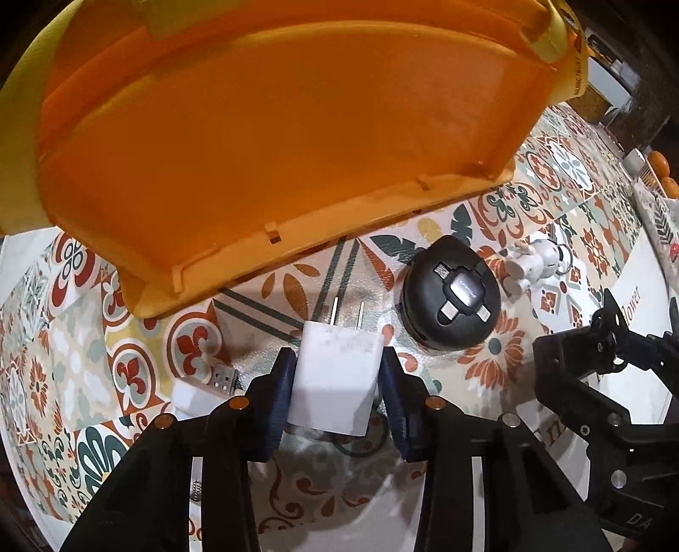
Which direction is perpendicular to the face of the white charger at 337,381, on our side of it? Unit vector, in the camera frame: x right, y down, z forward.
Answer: (0.06, -0.30, -0.95)
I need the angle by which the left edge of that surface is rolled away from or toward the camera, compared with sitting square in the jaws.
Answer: 2 degrees toward
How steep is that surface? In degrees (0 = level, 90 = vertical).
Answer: 4 degrees
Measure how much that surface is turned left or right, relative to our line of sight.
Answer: 3 degrees right
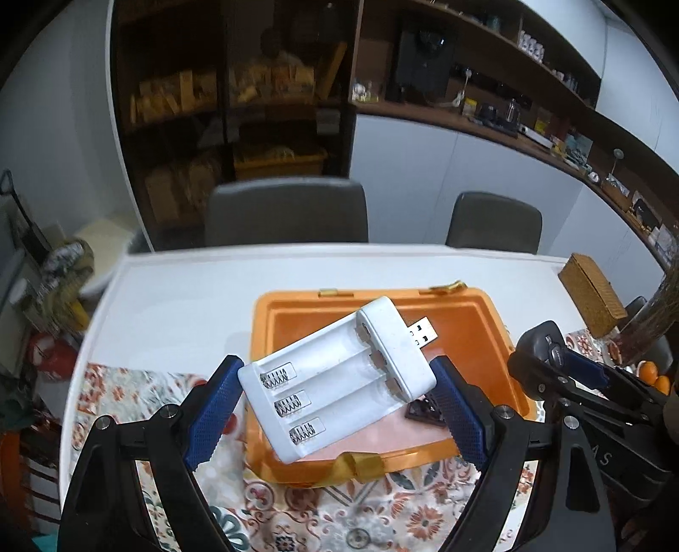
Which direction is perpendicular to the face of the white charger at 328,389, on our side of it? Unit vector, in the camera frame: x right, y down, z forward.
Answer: (-0.01, -0.44, -0.90)
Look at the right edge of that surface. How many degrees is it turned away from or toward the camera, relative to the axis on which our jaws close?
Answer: 2 degrees toward
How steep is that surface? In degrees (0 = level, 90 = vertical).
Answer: 20 degrees
